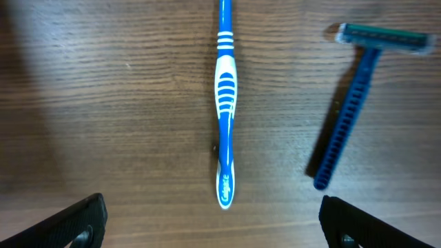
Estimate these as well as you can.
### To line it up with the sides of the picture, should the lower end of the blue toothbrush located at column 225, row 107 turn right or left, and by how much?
0 degrees.

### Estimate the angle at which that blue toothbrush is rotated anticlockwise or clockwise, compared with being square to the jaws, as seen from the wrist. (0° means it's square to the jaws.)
Anticlockwise by 1 degree.

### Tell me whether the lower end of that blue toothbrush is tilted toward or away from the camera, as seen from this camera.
Away from the camera.

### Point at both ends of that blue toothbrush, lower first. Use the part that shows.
column 225, row 209 and column 225, row 0

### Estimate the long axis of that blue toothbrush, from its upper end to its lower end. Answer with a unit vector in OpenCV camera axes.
[0.01, 0.92, 0.40]

